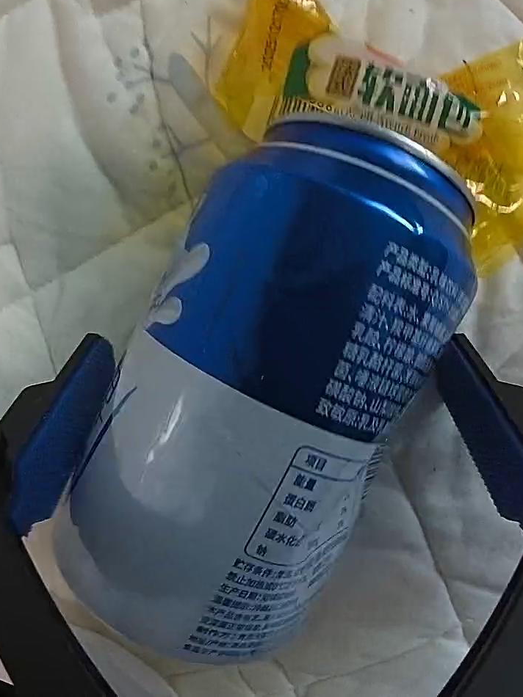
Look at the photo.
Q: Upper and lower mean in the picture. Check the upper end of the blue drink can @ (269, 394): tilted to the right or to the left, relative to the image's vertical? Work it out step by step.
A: Ends: upper (399, 135); lower (123, 634)
Result: To the right.
